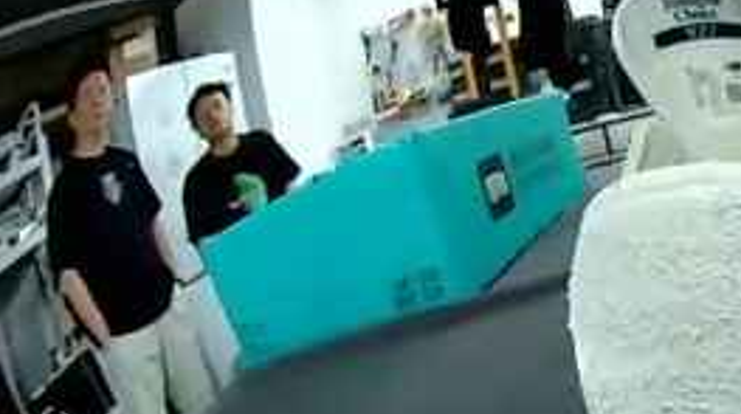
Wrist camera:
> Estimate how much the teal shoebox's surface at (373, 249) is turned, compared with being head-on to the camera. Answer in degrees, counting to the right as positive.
-35
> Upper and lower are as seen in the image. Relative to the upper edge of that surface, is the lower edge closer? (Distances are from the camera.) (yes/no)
No
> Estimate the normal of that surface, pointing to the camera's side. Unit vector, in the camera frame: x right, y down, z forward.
x=-0.55, y=0.28, z=-0.79
